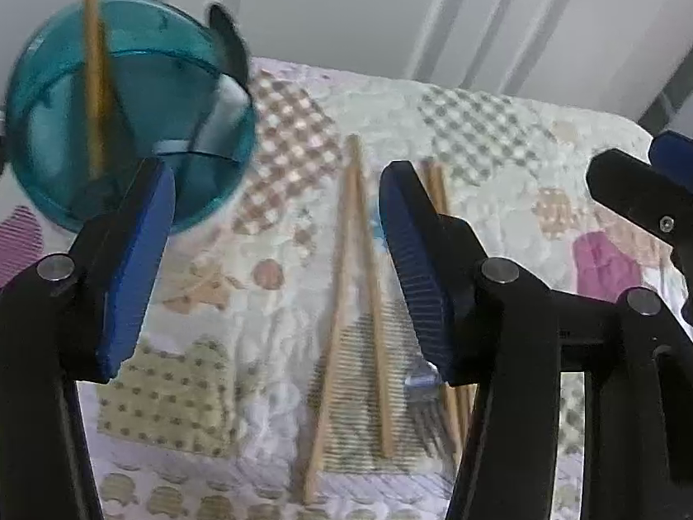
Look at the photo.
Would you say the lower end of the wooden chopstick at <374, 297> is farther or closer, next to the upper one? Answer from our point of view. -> closer
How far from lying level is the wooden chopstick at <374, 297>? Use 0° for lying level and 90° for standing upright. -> 2°
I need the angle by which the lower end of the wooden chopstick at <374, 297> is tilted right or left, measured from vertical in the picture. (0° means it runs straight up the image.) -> 7° right
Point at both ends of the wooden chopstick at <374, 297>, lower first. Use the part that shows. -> <391, 458> and <351, 134>
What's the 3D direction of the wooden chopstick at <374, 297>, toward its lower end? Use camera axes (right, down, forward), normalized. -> x=0.10, y=0.90, z=-0.43
